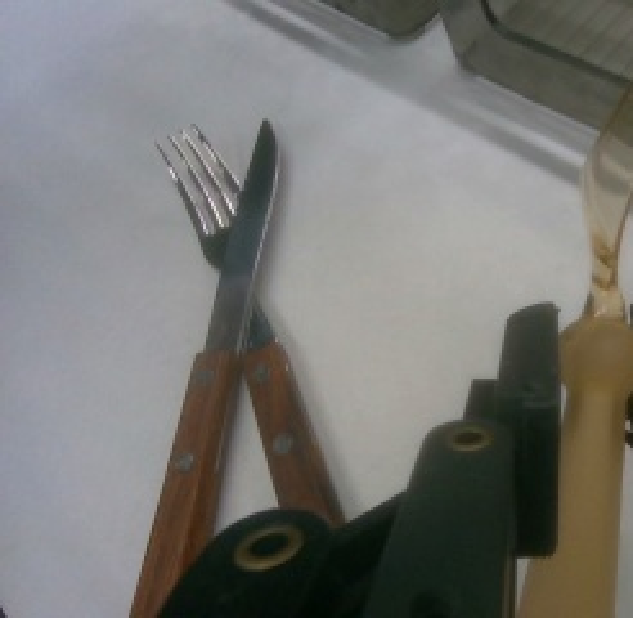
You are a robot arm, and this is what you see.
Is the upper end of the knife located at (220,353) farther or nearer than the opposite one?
farther
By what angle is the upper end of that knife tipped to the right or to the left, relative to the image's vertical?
to the right by 13 deg
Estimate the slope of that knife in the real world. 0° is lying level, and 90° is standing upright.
2 deg
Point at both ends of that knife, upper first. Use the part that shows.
(275,126) and (158,616)
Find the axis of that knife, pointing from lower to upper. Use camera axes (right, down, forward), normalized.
x=0.12, y=-0.87, z=0.47
